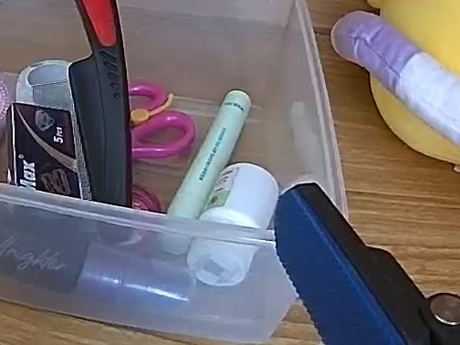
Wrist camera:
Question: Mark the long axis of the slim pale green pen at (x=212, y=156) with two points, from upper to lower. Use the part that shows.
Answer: (x=244, y=92) and (x=179, y=219)

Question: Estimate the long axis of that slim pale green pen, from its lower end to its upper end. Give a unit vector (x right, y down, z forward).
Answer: x=0.29, y=-0.63, z=0.72

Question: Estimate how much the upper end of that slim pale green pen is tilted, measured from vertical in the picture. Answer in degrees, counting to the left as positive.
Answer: -27

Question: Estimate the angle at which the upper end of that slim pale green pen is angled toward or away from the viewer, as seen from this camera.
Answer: 48° away.

